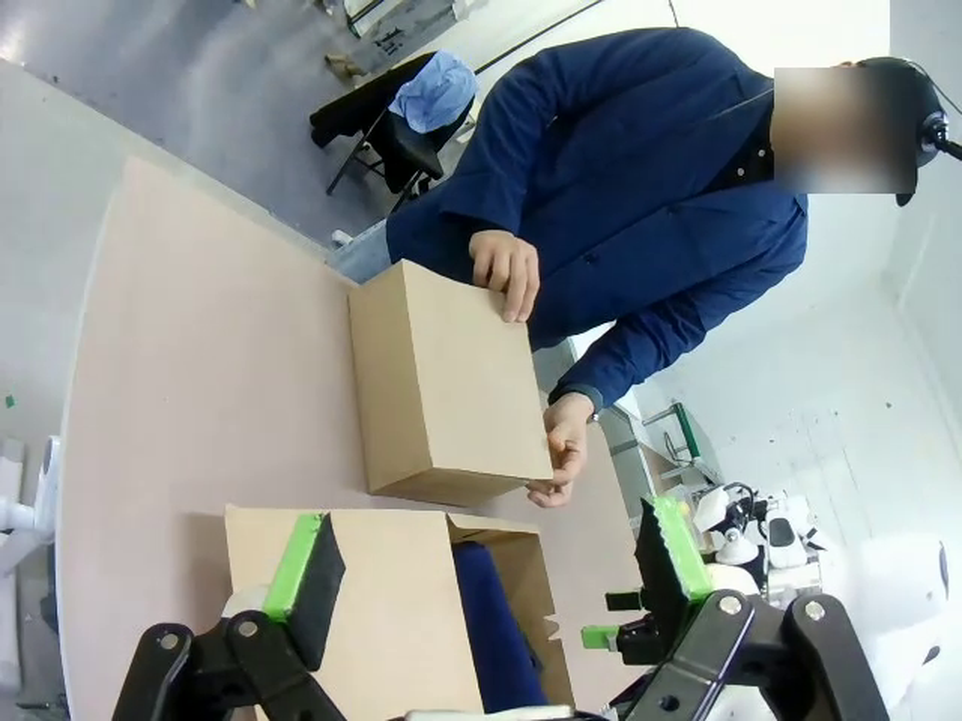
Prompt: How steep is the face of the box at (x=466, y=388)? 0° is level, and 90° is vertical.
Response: 2 degrees.

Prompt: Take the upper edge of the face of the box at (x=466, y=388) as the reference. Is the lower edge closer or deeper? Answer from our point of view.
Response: Closer.

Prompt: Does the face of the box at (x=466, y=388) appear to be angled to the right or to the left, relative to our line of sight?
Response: To the right.

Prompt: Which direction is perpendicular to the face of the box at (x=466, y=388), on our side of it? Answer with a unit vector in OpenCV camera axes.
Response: [0.81, -0.39, -0.44]

